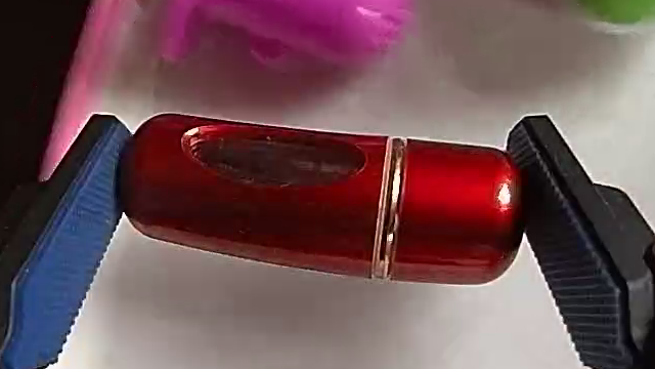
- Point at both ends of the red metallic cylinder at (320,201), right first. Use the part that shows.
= (522,222) and (120,164)
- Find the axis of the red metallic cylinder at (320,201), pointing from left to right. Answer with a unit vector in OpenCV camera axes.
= [0.99, 0.14, -0.09]
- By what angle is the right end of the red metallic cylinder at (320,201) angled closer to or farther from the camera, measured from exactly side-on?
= closer by 6 deg
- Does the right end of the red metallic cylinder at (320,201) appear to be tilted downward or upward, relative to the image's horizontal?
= down
